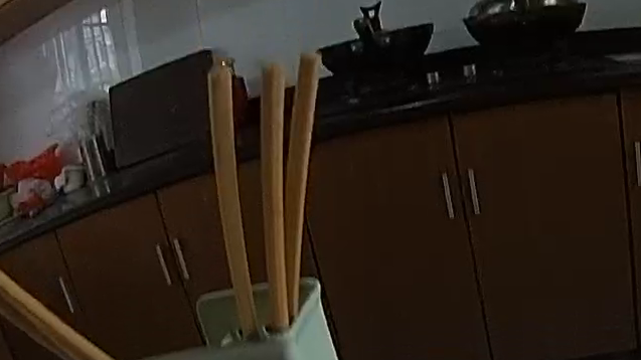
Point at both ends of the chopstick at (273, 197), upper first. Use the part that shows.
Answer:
(274, 63) and (282, 331)
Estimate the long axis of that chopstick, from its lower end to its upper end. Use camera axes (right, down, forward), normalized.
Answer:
x=0.00, y=-0.85, z=-0.53
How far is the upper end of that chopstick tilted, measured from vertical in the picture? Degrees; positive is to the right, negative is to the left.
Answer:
-2
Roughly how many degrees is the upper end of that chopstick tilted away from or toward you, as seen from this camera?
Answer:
35° toward me
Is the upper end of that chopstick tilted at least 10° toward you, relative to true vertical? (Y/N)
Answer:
Y
